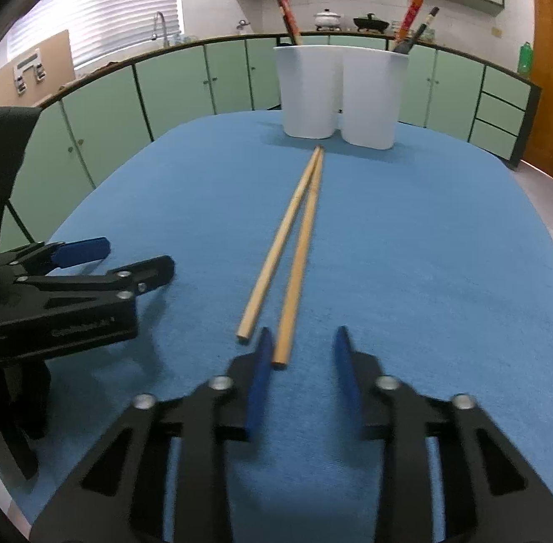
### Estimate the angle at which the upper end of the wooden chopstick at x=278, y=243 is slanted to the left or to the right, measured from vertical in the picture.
right by 22 degrees

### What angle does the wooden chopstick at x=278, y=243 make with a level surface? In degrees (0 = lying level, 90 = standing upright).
0 degrees

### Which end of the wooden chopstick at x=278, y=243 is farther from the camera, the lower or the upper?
upper

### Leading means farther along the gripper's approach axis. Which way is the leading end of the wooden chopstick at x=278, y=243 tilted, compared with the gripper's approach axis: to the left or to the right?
right

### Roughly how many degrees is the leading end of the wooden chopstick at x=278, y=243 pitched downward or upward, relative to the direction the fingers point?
up by 37 degrees

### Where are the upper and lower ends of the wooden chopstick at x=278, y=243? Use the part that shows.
x=319, y=146 and x=241, y=342

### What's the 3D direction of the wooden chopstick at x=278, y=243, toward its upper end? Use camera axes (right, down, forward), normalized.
[0.28, -0.77, 0.58]

